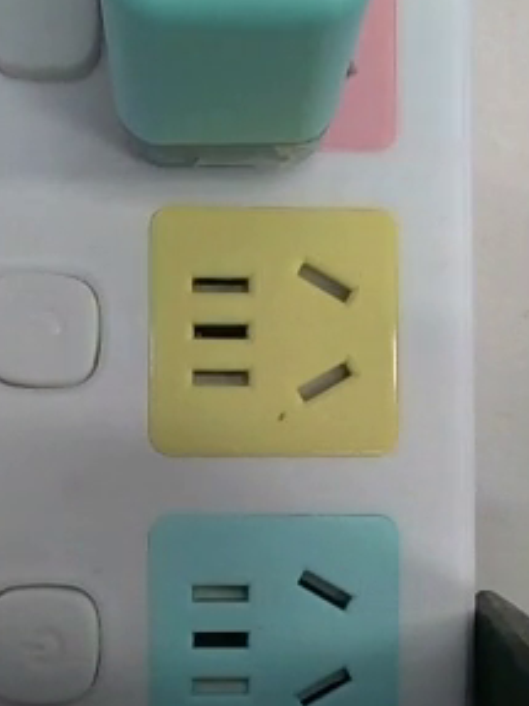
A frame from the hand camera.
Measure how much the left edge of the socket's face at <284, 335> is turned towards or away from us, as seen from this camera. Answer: towards by 4°
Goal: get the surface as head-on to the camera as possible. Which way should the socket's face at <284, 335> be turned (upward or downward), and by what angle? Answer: turn it down by 8°
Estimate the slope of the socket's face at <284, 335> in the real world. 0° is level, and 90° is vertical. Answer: 32°
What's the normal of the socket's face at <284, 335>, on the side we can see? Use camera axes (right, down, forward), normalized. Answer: (0.04, -0.12, -0.99)
